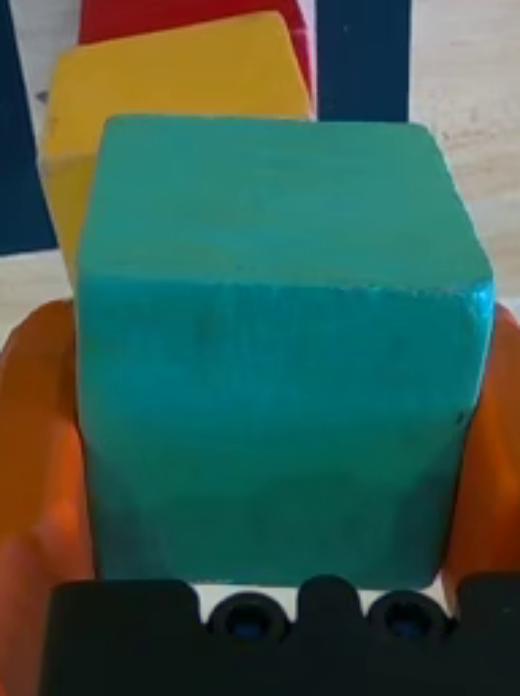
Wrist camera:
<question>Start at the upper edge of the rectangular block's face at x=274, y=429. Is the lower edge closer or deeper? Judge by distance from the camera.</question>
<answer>Deeper</answer>
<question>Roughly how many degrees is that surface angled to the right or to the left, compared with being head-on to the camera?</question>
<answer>3° to the right</answer>
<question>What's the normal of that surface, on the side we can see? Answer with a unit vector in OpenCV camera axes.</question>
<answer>[0.04, 0.54, -0.84]</answer>
